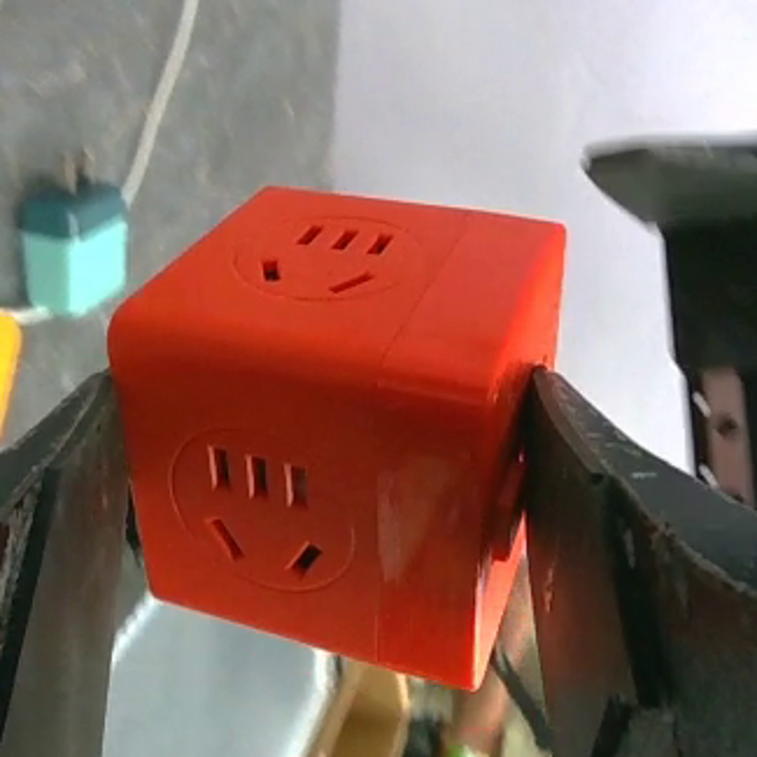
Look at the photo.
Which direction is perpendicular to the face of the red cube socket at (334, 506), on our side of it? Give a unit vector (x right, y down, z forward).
x=-0.27, y=0.52, z=-0.81

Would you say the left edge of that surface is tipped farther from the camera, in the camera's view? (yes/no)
Yes.

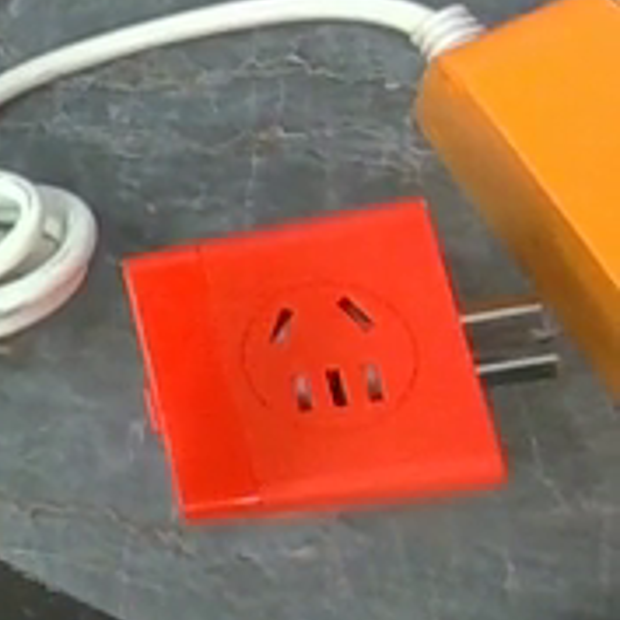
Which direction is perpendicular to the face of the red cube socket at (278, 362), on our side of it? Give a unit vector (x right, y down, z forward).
x=0.02, y=-0.18, z=-0.98

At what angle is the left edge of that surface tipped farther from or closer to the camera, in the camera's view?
0°.

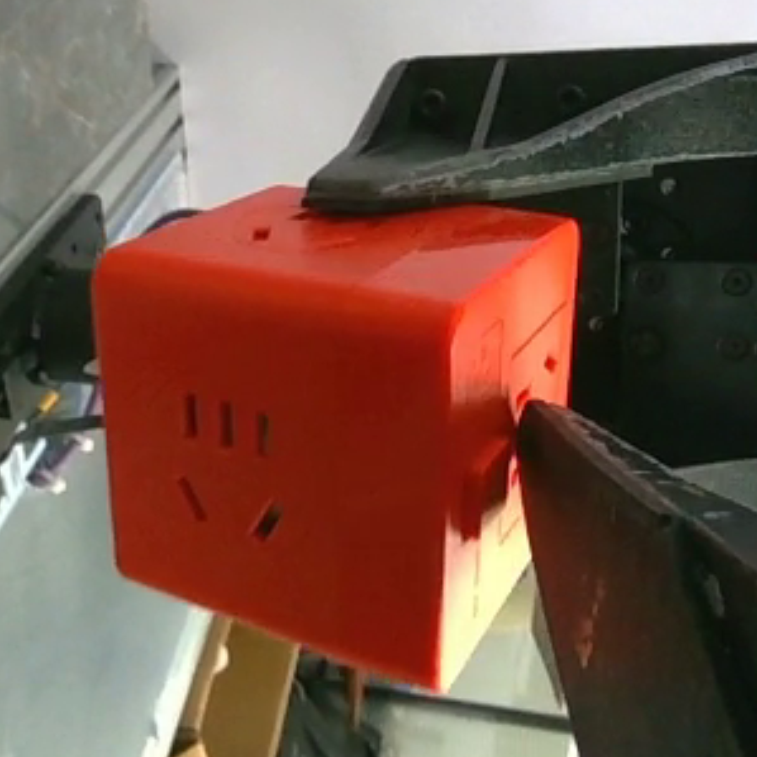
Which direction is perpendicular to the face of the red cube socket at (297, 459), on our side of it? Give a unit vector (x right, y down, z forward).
x=-0.41, y=0.33, z=-0.85

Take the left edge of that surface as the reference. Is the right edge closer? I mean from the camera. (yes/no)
Yes.

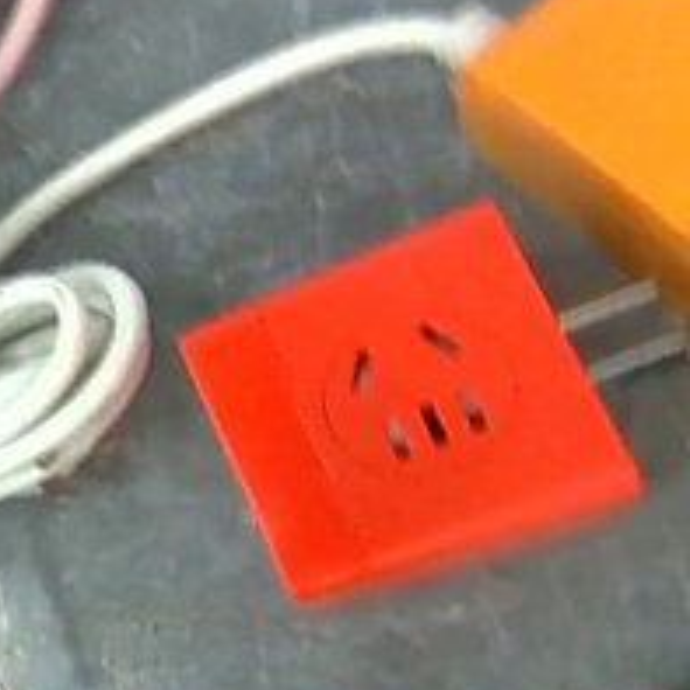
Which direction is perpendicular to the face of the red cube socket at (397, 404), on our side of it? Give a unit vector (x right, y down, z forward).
x=-0.11, y=-0.19, z=-0.98

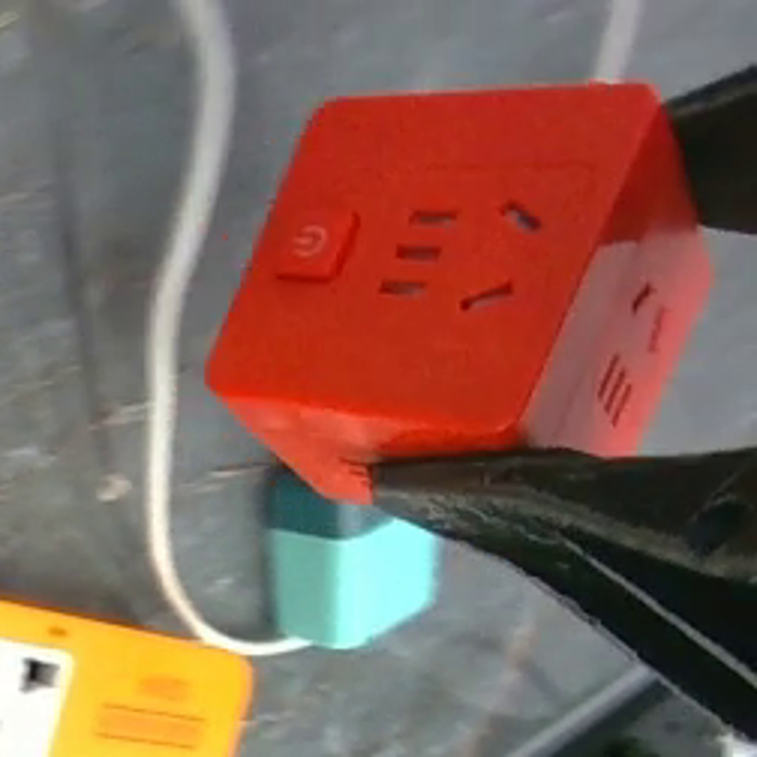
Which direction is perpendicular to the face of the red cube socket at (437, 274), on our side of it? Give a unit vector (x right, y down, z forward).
x=-0.29, y=-0.40, z=-0.87

